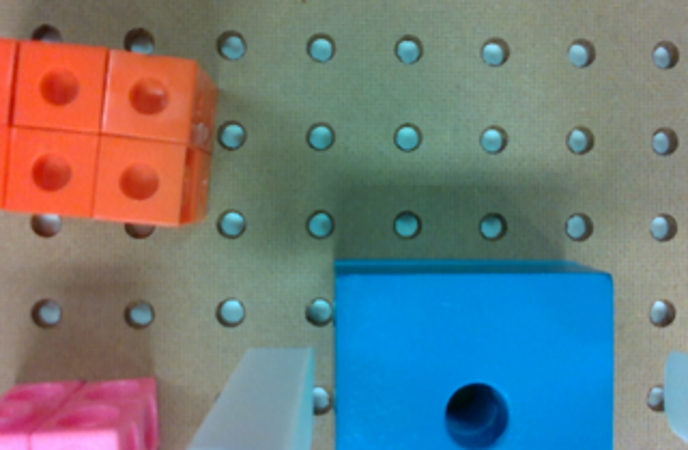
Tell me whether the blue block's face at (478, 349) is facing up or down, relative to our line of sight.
Down.
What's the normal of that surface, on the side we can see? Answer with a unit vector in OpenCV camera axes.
x=0.07, y=0.07, z=-1.00
